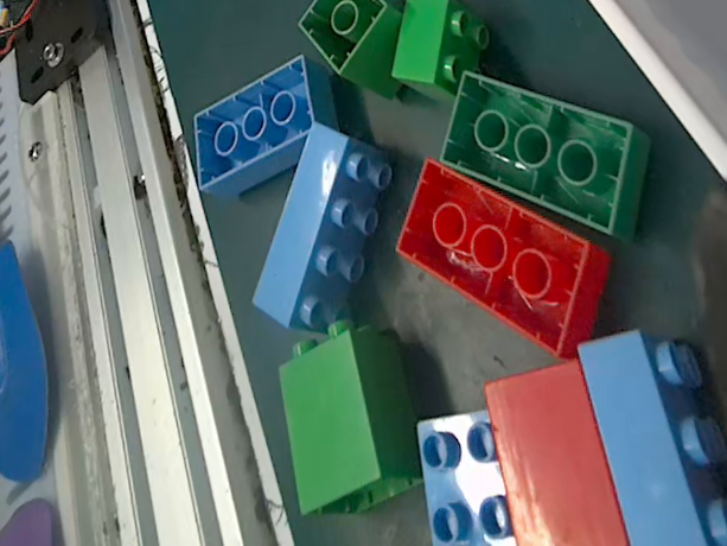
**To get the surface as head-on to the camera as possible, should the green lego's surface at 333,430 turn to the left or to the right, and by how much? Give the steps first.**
Normal (right, down, forward): x=-0.52, y=-0.13, z=-0.84
Result: turn it right by 33 degrees

